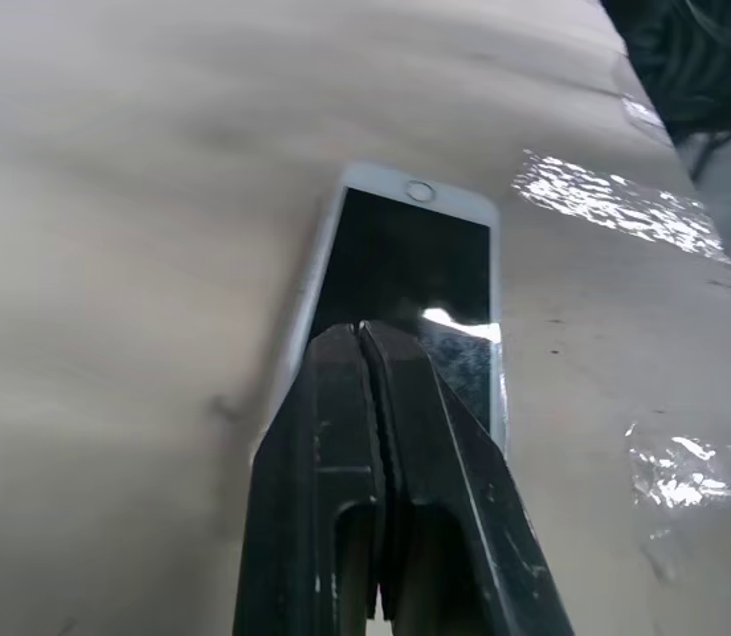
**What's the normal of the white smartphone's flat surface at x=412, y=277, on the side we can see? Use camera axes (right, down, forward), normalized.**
[0.22, -0.60, -0.77]

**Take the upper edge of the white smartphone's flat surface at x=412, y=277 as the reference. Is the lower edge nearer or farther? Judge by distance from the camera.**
nearer

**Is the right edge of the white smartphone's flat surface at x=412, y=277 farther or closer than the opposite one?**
farther

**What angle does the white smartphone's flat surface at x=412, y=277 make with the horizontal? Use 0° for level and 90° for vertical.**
4°

